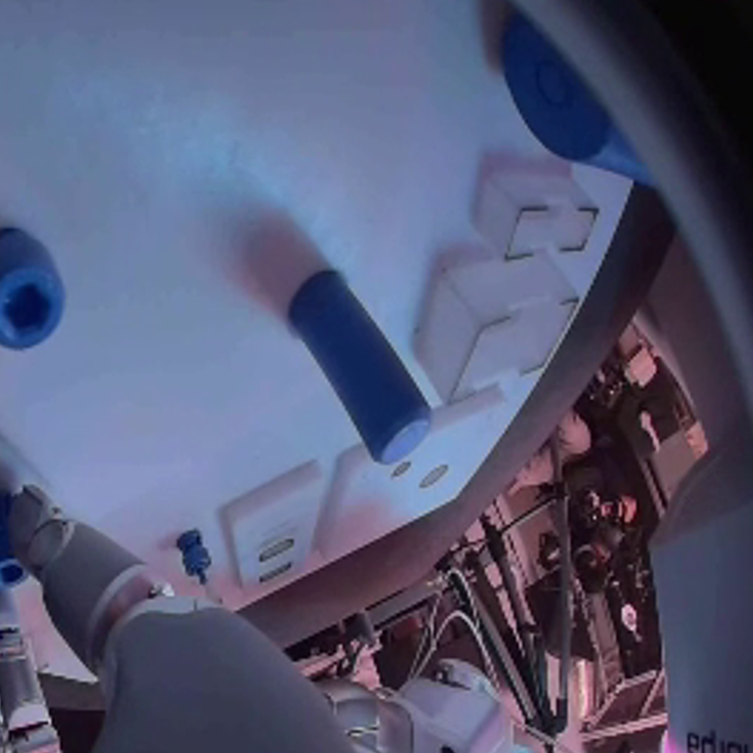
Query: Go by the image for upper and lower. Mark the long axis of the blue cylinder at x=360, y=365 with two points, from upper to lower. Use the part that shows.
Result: x=304, y=283 and x=409, y=452
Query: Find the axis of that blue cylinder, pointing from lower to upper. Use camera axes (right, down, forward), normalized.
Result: (-0.55, -0.73, 0.41)
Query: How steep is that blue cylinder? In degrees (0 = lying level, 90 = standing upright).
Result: 88 degrees
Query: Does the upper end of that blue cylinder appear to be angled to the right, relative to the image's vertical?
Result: no
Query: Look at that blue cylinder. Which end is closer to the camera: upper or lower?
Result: the lower end
